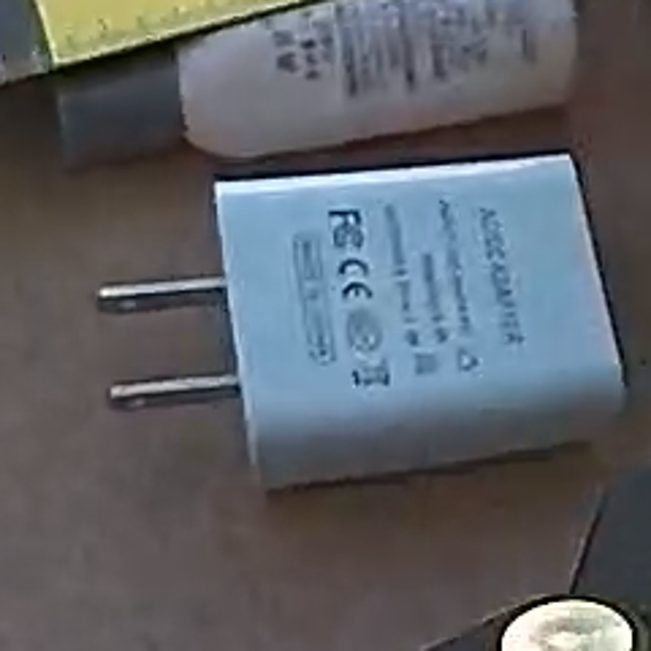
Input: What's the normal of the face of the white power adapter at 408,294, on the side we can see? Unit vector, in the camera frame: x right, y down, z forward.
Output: [0.03, -0.31, -0.95]
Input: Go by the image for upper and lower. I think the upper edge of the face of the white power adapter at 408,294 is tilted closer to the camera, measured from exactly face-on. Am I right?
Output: no
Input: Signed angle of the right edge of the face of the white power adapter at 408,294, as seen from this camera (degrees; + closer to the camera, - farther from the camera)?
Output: -5
